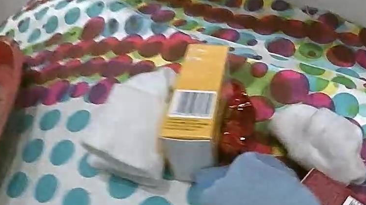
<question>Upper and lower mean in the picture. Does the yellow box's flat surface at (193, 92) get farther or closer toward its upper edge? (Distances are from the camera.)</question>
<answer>Farther</answer>
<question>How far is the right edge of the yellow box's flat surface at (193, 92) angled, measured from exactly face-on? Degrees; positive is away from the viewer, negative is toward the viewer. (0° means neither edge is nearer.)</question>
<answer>-9</answer>
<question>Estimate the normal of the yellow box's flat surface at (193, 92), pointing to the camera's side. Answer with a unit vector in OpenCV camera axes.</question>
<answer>(-0.14, -0.67, -0.72)</answer>
